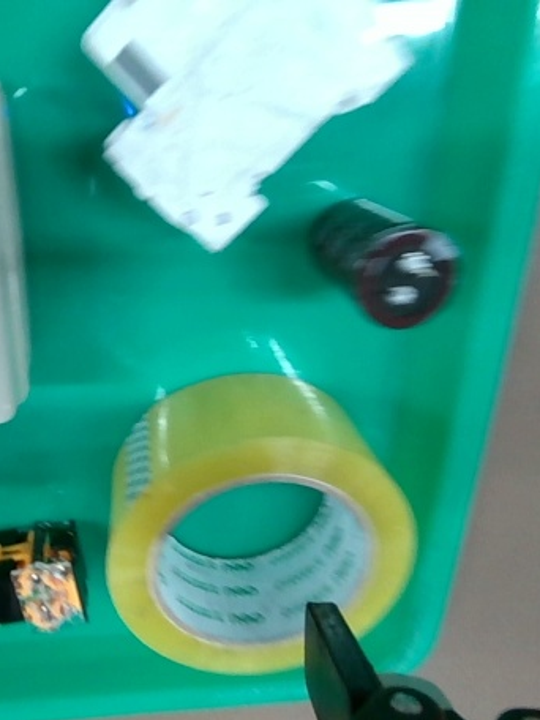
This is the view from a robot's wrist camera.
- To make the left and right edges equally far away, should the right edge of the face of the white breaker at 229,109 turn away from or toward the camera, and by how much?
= Turn it toward the camera by 8 degrees.
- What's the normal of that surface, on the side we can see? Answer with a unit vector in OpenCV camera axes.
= [0.19, 0.38, -0.90]
